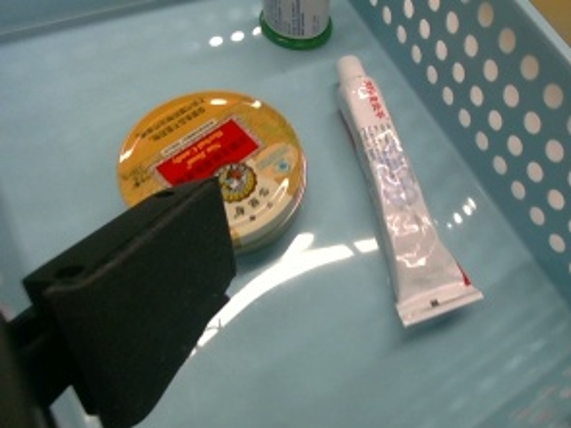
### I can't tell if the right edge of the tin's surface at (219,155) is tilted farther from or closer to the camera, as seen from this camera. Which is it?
Closer to the camera

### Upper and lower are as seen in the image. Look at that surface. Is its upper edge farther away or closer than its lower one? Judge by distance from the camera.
Farther away

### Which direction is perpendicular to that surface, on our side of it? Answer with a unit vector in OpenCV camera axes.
[-0.08, -0.40, -0.91]

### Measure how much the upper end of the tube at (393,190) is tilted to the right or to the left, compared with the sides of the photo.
To the left by 20 degrees

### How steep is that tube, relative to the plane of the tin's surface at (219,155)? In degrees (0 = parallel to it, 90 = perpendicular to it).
1 degree

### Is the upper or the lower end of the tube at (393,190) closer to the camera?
The lower end

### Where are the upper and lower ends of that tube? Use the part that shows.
(344,57) and (439,315)

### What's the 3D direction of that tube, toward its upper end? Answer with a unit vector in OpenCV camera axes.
[-0.24, -0.89, 0.39]

